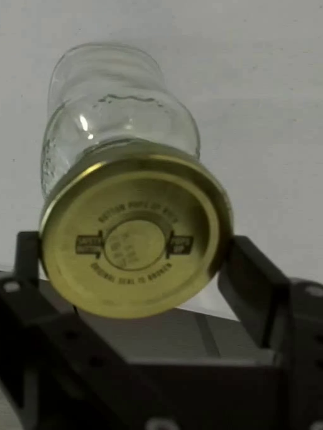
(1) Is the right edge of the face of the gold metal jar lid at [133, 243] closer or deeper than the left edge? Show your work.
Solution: Normal (right, down, forward): (0.22, 0.34, -0.92)
Result: Deeper.
